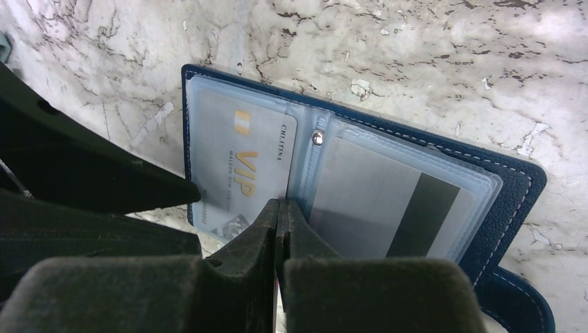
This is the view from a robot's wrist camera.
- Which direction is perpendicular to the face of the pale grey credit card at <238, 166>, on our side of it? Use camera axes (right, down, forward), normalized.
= (-0.45, 0.34, -0.83)
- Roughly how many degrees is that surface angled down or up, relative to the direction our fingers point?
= Up by 28°
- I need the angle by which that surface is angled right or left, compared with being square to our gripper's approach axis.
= Left by 30°
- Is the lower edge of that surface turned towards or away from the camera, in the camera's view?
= Away from the camera
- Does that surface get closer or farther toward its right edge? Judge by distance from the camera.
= Closer
